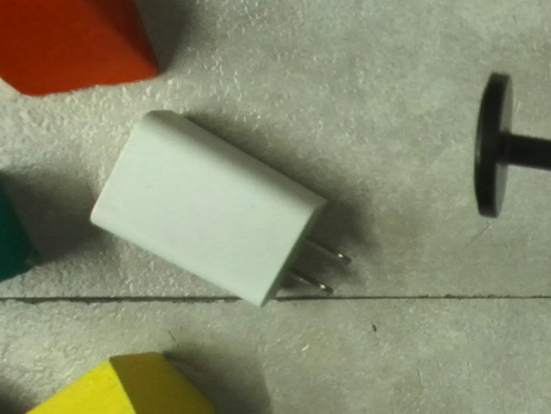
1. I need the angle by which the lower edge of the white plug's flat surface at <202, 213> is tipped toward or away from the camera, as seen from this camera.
9° away from the camera.
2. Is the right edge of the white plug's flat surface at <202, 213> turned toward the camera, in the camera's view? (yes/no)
Yes.
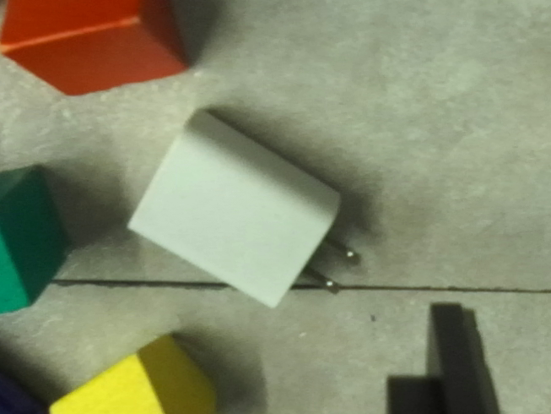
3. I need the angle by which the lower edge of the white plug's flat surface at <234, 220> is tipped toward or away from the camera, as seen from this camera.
22° away from the camera.
